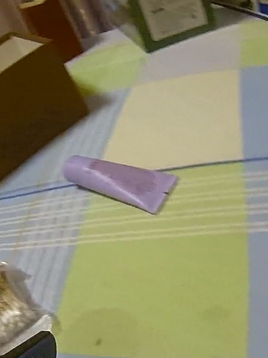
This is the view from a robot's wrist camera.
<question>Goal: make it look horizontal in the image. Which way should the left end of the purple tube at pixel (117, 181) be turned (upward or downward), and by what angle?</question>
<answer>turn it 18 degrees down</answer>
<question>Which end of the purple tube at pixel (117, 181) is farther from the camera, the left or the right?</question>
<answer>left</answer>
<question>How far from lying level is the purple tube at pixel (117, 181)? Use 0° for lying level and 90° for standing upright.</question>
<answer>15 degrees</answer>
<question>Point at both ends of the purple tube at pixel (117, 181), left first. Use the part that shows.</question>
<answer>(64, 165) and (171, 199)</answer>
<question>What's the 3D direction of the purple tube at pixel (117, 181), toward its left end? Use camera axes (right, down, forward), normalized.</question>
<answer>[-0.89, -0.29, 0.36]</answer>
